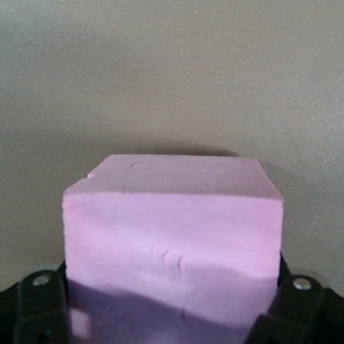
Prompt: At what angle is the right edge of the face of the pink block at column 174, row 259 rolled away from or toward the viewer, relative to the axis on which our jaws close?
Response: Away by 1°

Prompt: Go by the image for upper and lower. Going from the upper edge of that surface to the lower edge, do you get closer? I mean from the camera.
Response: No

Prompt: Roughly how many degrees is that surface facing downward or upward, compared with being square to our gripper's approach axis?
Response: 0°

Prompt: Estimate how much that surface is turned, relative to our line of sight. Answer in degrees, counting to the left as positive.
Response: 3

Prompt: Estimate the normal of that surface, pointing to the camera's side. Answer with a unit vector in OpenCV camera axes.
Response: x=-0.06, y=0.25, z=-0.97

